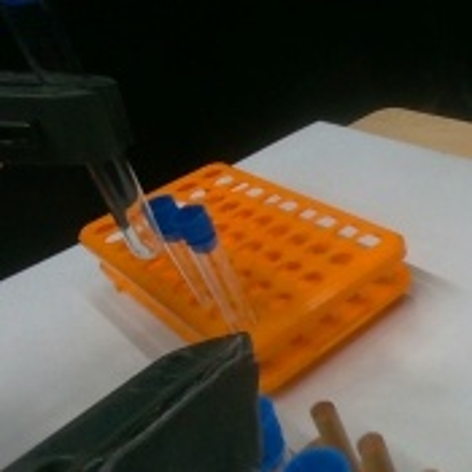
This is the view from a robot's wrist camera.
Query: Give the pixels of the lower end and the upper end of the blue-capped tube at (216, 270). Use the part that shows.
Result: (245, 331) and (185, 206)
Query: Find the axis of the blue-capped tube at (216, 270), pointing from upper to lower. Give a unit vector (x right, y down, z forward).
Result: [0.28, 0.76, 0.59]
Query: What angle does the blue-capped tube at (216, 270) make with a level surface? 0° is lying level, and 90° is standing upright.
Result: 79°
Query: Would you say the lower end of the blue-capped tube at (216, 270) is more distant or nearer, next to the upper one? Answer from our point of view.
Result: more distant
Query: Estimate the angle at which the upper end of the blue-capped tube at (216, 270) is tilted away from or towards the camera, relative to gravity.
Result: towards by 10°
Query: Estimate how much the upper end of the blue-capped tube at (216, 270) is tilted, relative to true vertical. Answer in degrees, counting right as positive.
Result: 2
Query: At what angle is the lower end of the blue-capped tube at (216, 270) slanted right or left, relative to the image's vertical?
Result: right by 26°
